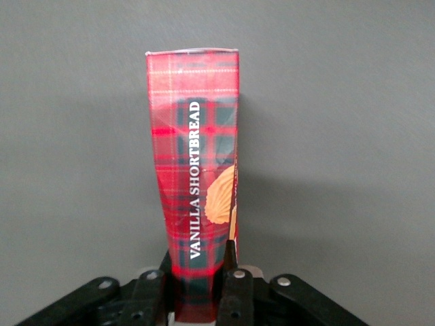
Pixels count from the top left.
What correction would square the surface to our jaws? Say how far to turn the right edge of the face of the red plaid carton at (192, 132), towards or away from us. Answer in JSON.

{"turn": "towards", "degrees": 1}

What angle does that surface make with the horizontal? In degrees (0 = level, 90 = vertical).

5 deg

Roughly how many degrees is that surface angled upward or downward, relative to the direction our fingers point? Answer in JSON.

{"direction": "down", "degrees": 5}

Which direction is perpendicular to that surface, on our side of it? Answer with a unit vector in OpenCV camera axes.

x=0.02, y=0.23, z=-0.97

